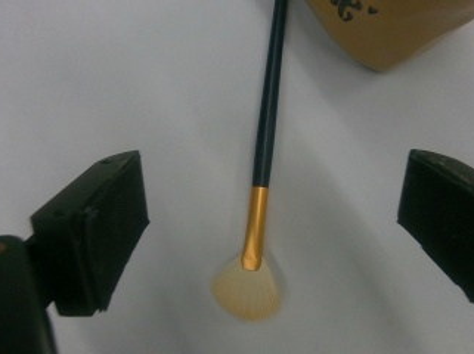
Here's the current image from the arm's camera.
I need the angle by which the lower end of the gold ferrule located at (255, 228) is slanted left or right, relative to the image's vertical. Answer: 6 degrees left
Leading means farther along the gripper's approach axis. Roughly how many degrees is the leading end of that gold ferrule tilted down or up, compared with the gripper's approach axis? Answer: 68 degrees up
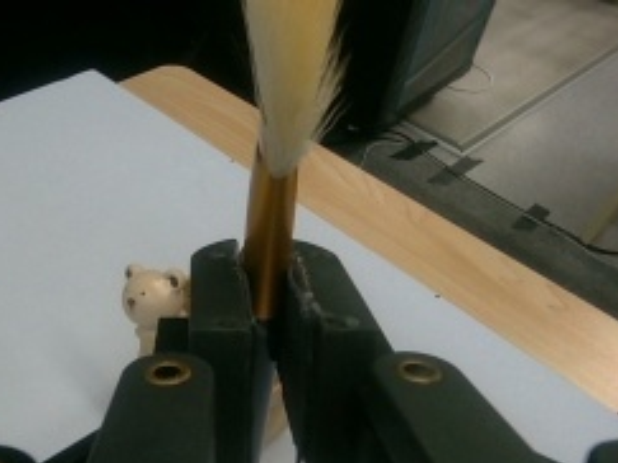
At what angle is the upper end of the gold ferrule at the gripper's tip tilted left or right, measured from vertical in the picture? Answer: 4 degrees right
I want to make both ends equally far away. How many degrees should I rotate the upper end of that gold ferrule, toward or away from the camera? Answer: turn it 20 degrees away from the camera
